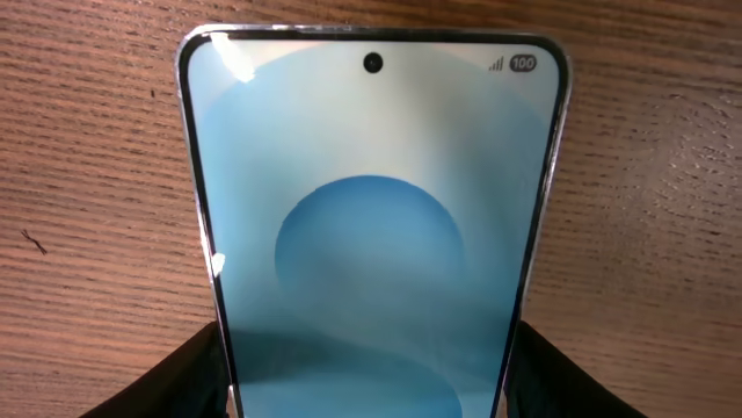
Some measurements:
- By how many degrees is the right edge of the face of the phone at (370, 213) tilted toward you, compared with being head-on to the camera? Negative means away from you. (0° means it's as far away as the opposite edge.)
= 0
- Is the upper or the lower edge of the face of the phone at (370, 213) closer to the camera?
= the upper edge
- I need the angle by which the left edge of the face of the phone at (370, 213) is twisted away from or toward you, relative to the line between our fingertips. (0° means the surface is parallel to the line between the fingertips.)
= 0°
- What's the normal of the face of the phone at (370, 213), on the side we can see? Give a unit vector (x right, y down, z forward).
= (0.00, 0.40, -0.92)
